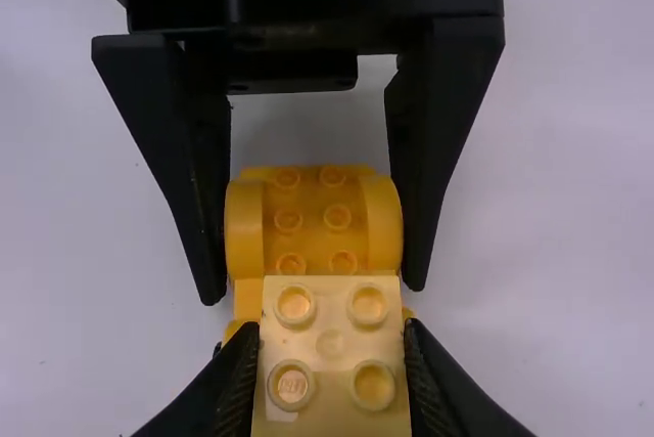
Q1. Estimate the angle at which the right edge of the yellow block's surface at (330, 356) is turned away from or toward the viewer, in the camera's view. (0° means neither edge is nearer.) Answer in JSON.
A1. {"direction": "away", "degrees": 1}

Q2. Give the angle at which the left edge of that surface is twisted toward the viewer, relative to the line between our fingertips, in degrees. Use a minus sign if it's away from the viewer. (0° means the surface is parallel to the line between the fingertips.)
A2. 1

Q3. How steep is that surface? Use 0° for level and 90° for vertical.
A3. 1 degree

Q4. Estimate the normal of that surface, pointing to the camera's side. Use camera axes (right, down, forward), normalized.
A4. [0.00, -0.43, -0.90]

